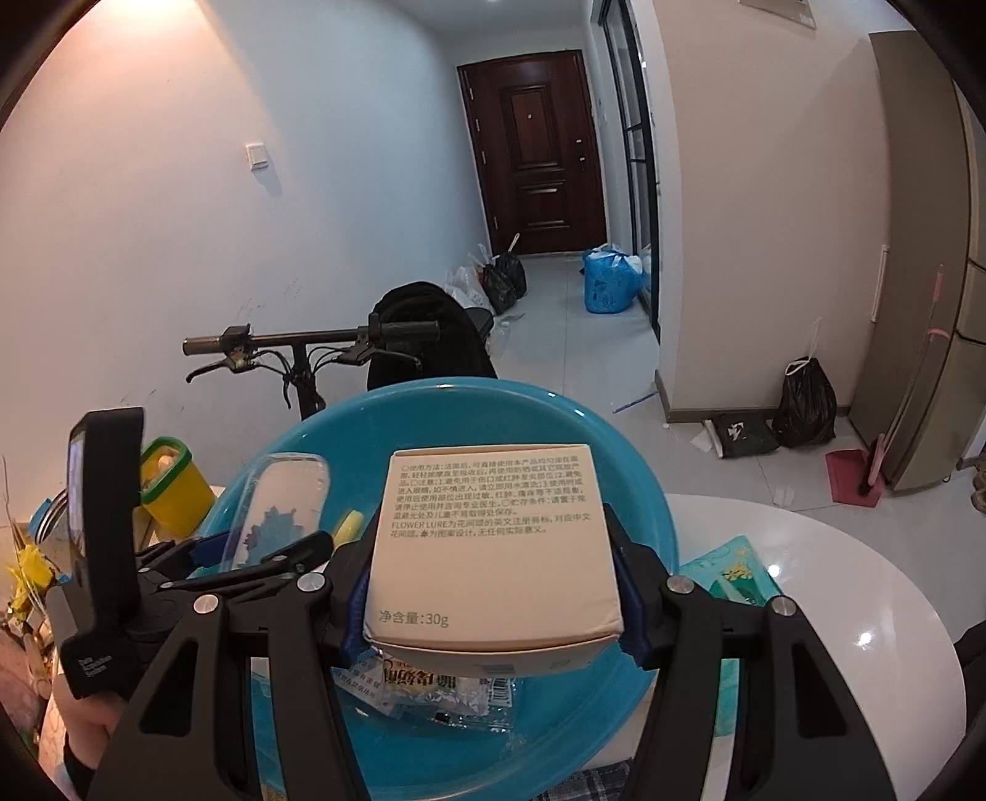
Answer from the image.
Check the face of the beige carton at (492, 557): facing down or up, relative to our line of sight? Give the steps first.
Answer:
Normal (right, down, forward): [-0.07, -0.74, -0.67]
Result: up
